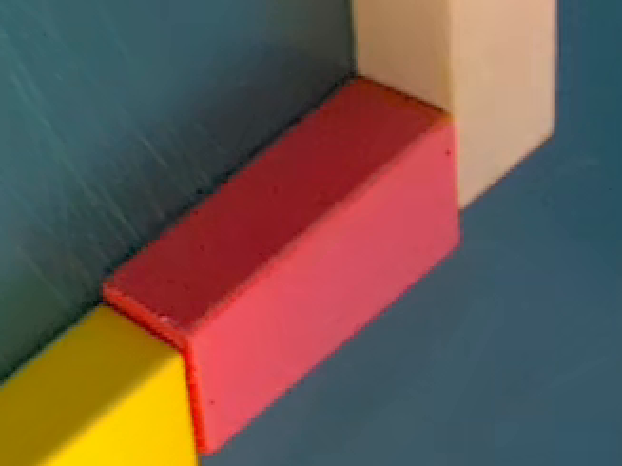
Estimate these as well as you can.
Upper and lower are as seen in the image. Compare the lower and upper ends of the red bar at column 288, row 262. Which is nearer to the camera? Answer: lower
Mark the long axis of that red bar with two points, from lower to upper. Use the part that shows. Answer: column 145, row 405 and column 439, row 111
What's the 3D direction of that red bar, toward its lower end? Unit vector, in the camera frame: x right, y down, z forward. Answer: x=-0.58, y=0.69, z=-0.44
